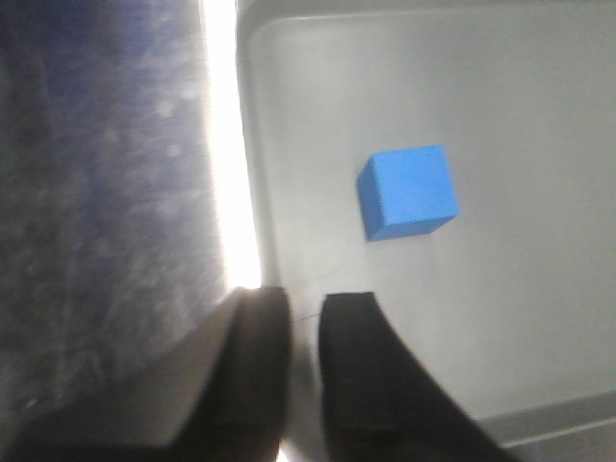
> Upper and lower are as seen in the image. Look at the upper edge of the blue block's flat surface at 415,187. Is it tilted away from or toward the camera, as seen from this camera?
Away
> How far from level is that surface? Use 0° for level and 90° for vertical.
3 degrees
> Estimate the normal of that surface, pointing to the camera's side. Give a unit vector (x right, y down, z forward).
[0.07, -0.27, -0.96]
